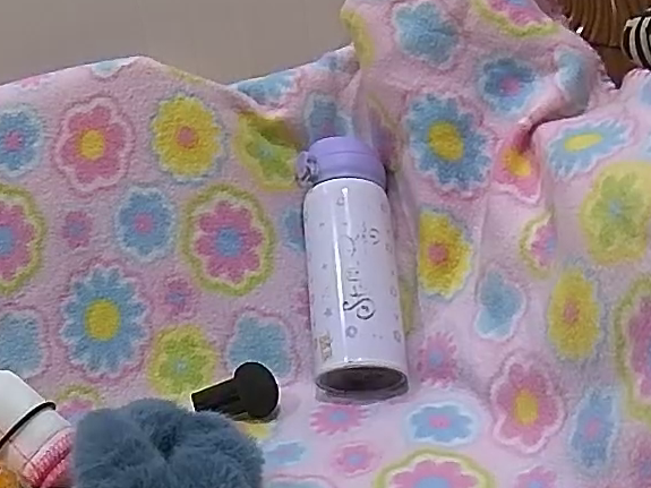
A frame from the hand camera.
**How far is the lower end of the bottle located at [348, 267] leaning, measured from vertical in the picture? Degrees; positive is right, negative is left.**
6

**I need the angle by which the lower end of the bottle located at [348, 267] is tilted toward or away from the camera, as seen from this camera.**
toward by 28°

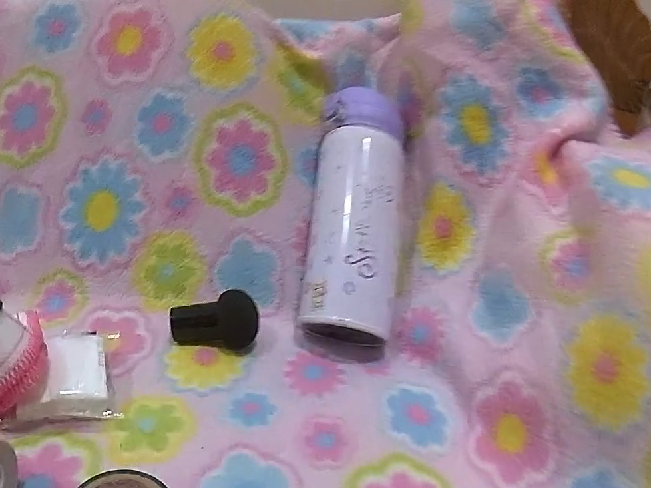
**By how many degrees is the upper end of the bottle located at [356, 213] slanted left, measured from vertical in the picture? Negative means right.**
-6

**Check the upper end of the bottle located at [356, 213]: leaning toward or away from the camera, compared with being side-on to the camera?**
away

